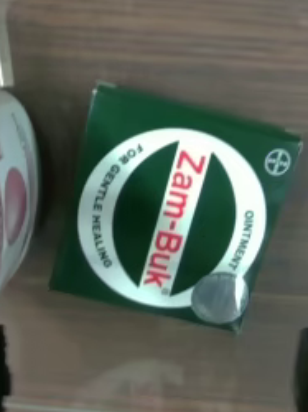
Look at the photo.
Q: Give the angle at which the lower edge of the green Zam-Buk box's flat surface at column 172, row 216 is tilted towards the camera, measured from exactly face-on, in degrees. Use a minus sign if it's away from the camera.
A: -18
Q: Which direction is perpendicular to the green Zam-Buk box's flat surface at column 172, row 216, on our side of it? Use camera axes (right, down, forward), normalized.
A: [-0.01, 0.29, -0.96]
